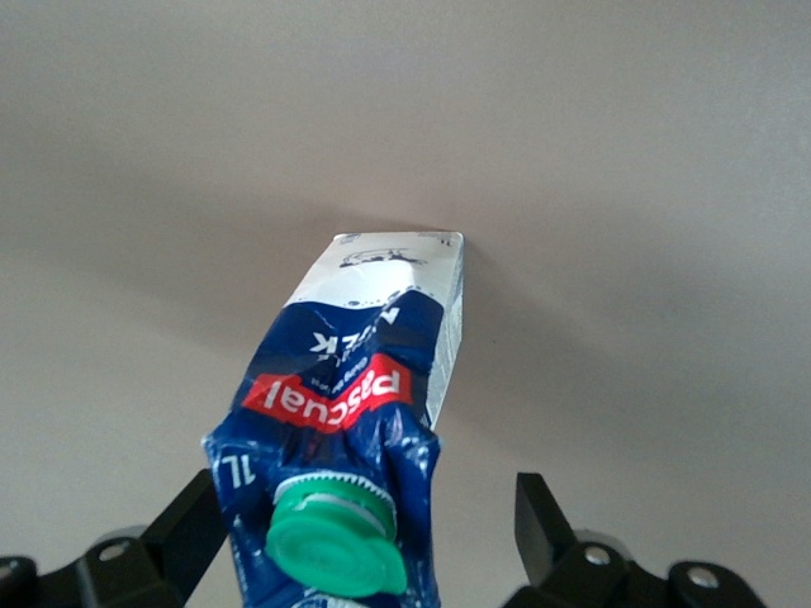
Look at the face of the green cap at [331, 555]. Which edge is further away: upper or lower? Lower.
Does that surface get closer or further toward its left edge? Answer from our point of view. Further.
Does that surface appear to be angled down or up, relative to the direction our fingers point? Down.
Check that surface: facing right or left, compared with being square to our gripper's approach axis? Left.
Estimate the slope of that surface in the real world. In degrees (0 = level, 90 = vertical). 3°.
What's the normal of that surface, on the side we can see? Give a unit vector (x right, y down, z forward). x=-0.15, y=0.43, z=-0.89
